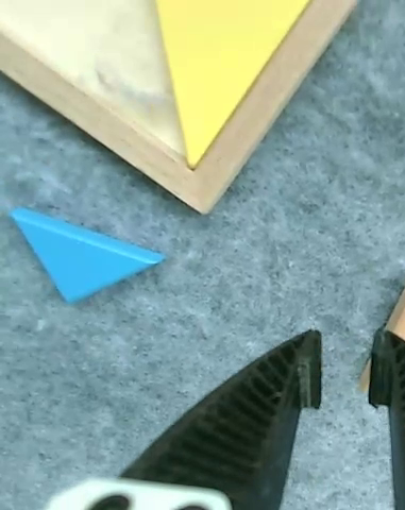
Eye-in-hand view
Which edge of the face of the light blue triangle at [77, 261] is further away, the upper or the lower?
lower
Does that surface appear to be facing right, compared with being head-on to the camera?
no
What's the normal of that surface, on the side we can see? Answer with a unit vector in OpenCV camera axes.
x=-0.25, y=0.25, z=-0.93
